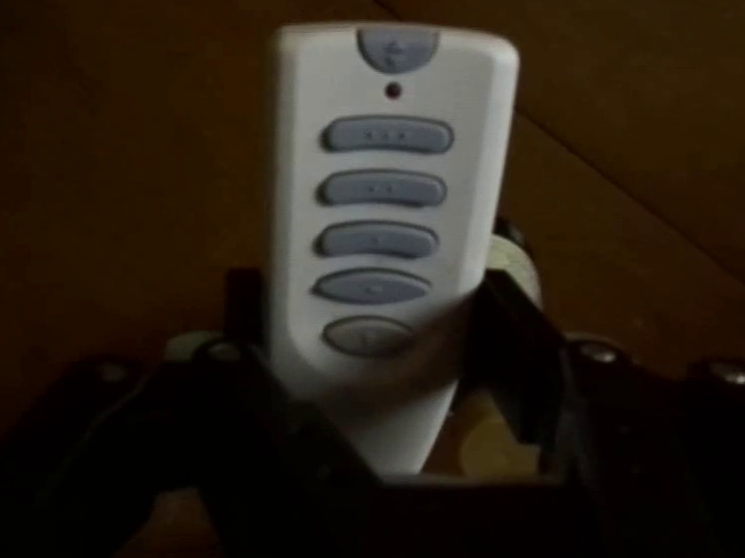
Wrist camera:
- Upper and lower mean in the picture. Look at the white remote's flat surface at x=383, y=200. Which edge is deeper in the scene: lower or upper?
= lower
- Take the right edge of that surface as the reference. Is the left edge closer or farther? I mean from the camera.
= closer
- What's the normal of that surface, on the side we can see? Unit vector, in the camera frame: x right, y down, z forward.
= x=0.21, y=0.41, z=-0.89
